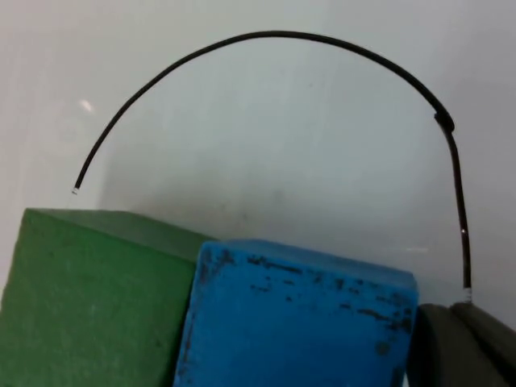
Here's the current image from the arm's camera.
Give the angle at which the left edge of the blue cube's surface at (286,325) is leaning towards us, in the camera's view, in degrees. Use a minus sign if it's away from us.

-12

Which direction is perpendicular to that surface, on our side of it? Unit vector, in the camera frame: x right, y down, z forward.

(-0.26, -0.09, -0.96)

